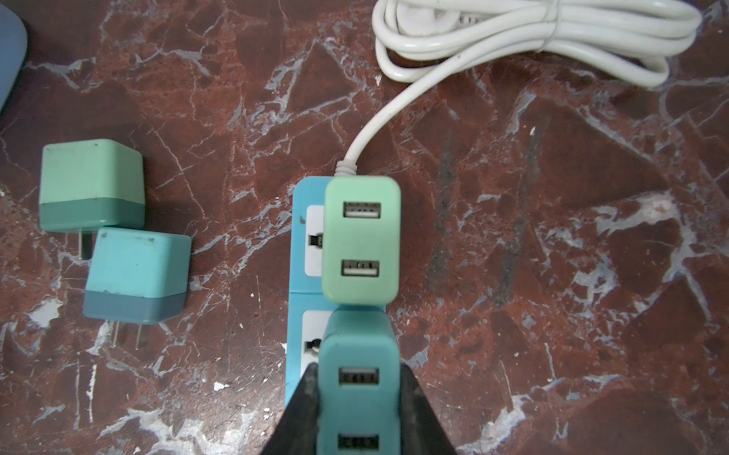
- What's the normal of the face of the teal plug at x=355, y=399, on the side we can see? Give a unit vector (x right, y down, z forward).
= [0.05, -0.09, -1.00]
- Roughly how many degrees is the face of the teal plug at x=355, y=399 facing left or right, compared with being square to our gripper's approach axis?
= 0°
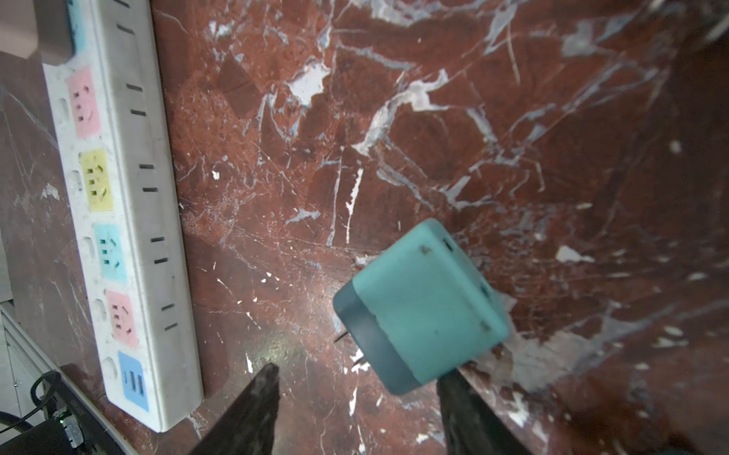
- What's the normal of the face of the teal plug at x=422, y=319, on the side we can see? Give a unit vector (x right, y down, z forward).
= [-0.34, 0.11, -0.94]
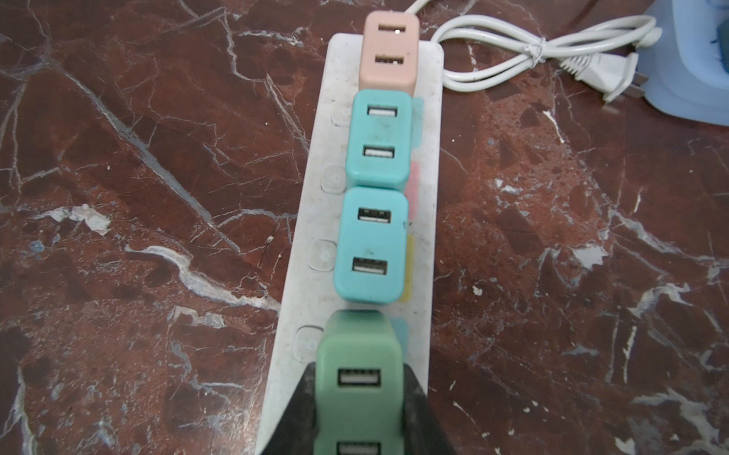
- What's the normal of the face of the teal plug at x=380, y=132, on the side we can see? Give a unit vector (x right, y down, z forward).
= [0.01, -0.28, -0.96]
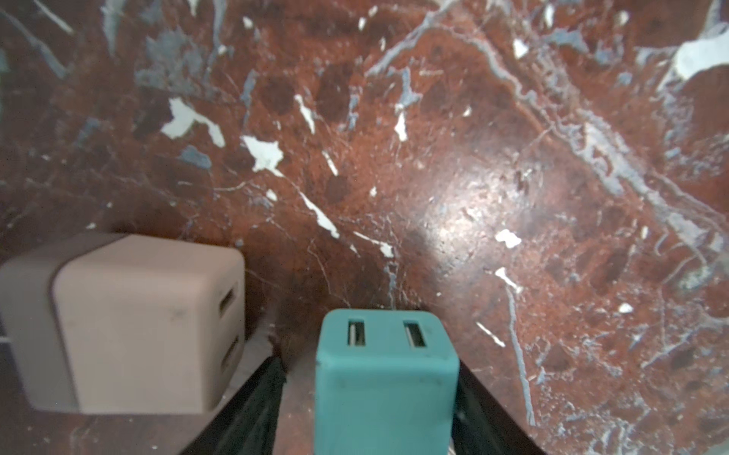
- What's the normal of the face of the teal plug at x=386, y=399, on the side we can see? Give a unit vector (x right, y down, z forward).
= [0.06, 0.19, -0.98]
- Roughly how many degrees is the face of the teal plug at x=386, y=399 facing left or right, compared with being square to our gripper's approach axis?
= Right by 2°
